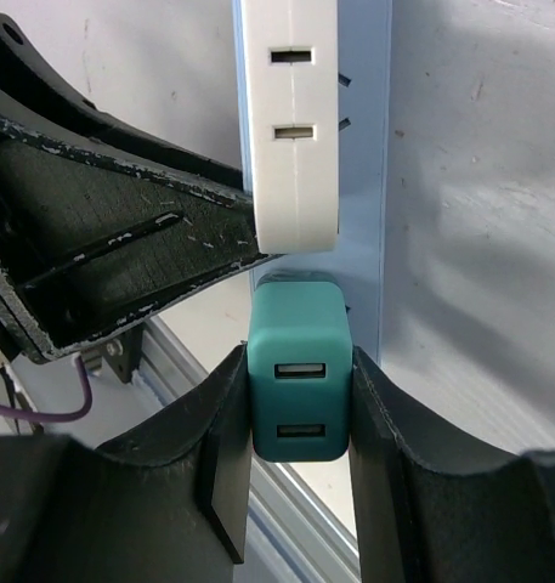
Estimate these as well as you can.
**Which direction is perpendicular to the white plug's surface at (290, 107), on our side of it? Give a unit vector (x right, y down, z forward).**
(0.02, 0.33, -0.95)

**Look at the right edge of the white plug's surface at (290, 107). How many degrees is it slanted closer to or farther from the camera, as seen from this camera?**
2 deg farther.

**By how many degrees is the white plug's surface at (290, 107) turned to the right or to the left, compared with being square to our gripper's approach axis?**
5 deg right.

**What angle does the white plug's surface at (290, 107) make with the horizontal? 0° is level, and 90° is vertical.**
47 deg.

